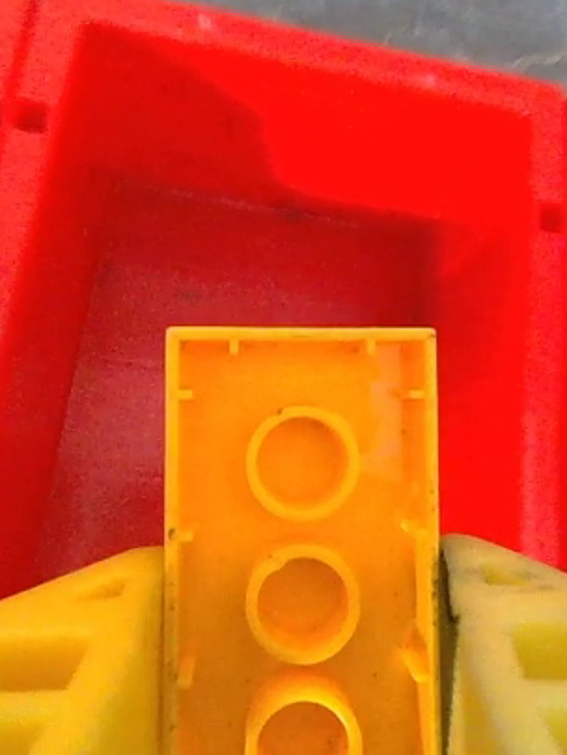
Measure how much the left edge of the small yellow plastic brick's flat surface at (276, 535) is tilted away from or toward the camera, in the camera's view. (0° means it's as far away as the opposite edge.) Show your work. Normal (right, down, forward): (0.04, -0.06, -1.00)
Result: 2° toward
